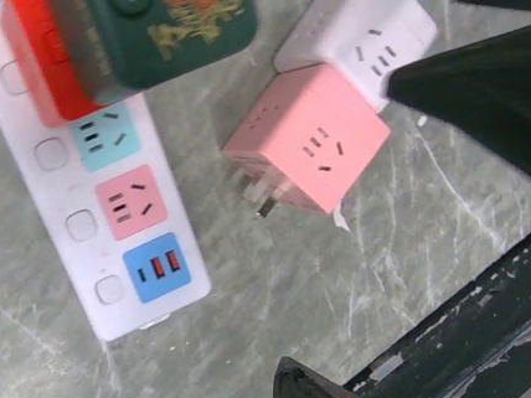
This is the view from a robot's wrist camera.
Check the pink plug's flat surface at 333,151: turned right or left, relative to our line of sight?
Right.

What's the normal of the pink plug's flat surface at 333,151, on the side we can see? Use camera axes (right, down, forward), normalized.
(0.45, 0.10, -0.89)

